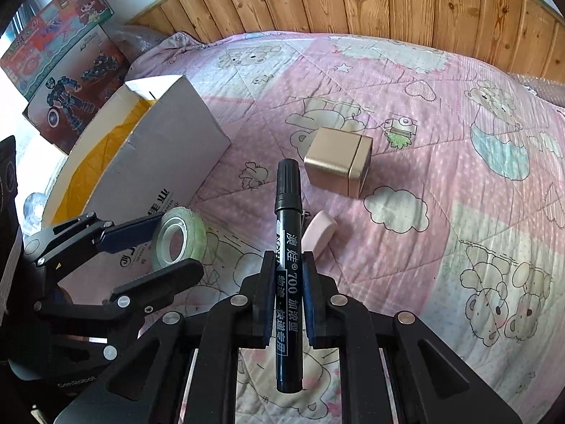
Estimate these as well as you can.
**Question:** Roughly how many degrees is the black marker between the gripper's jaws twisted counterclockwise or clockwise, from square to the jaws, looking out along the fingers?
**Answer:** 1 deg counterclockwise.

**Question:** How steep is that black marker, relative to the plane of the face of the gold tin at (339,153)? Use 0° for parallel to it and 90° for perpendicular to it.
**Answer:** 0 deg.

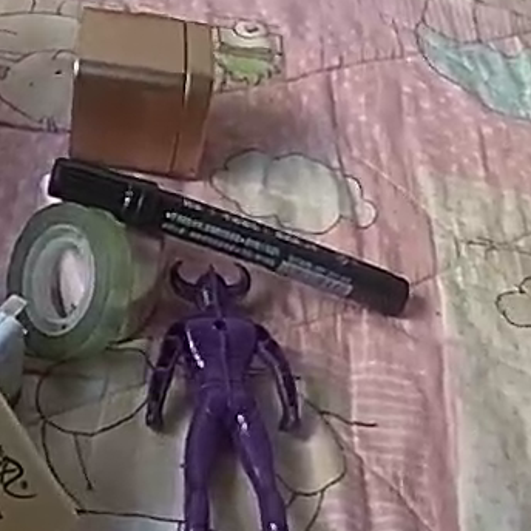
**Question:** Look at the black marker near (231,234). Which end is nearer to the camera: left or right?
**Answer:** The left end.

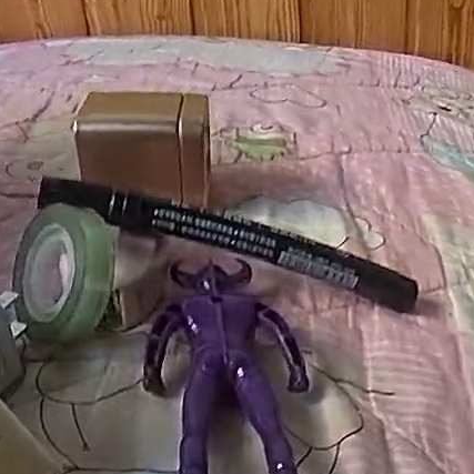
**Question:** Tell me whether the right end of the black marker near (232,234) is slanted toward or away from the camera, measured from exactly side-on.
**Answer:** Away from the camera.

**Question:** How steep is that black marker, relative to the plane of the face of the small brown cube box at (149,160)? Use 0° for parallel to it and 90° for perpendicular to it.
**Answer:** 5 deg.

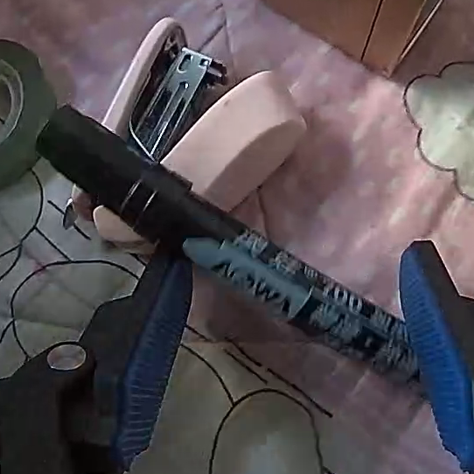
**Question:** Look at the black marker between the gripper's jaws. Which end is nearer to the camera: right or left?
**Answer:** The left end.

